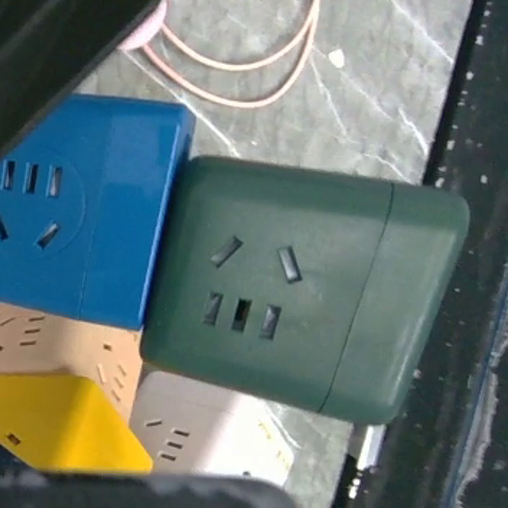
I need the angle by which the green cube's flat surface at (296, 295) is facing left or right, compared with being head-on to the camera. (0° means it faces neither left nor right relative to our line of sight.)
left by 1 degree
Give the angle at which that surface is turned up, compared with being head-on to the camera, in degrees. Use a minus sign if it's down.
-8
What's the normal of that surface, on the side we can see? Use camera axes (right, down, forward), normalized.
[-0.06, 0.08, -0.99]
